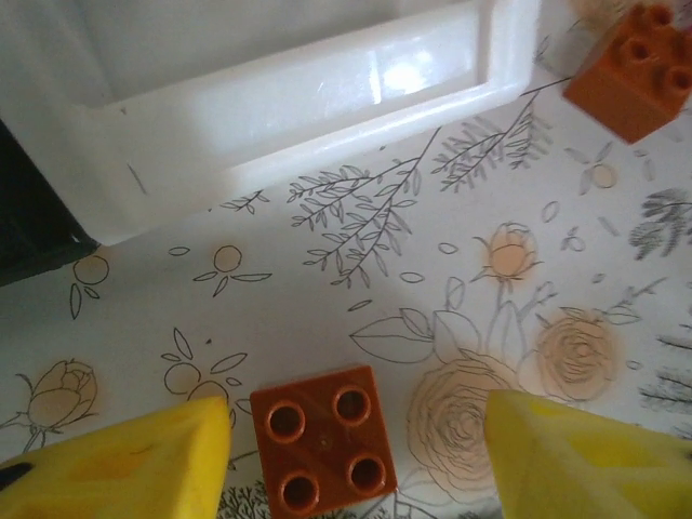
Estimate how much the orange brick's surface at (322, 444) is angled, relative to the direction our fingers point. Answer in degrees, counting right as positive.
9

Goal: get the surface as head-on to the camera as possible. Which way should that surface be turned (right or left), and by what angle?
turn it left by 3 degrees

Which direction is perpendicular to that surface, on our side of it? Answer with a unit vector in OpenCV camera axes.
x=0.11, y=-0.20, z=-0.97

